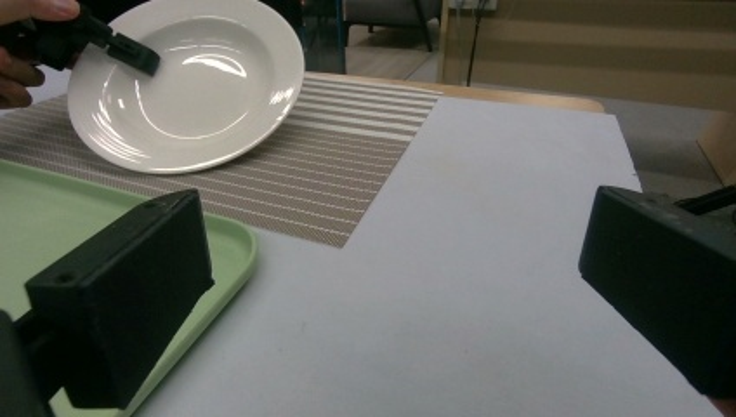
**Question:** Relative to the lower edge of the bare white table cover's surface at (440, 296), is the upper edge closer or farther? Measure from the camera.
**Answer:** farther

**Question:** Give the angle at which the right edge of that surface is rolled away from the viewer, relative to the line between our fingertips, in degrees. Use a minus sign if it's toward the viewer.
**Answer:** -2

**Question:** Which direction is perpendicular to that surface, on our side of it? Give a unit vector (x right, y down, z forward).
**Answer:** (-0.03, -0.80, -0.59)

